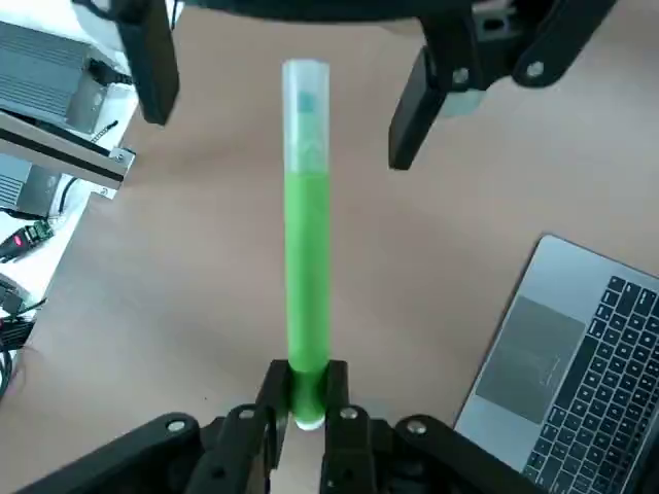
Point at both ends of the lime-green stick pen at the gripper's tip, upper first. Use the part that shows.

(x=305, y=60) and (x=309, y=429)

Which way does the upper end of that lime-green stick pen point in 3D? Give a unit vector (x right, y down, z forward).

[0.00, -0.98, -0.21]

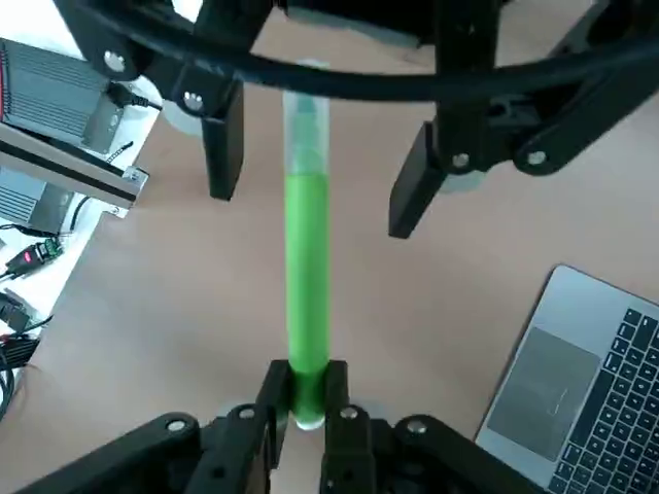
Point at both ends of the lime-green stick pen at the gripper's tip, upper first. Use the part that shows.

(x=307, y=93) and (x=308, y=428)

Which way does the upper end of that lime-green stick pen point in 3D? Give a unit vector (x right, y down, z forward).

[0.01, -0.94, -0.34]

